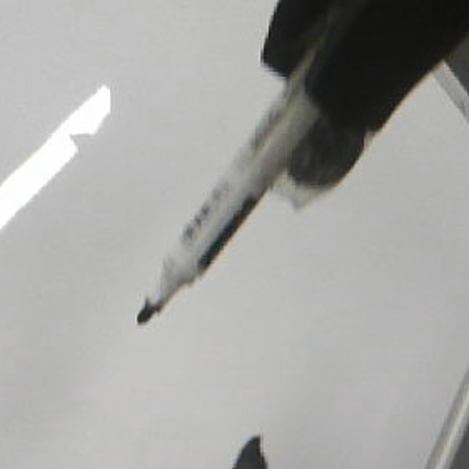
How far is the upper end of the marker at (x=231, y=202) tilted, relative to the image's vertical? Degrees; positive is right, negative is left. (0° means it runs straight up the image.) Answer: 36
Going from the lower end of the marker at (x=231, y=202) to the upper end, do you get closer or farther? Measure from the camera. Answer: Closer
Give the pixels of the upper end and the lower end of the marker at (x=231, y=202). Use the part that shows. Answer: (x=327, y=71) and (x=141, y=324)
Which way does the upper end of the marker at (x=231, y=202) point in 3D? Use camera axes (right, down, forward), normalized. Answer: x=0.56, y=-0.73, z=-0.38
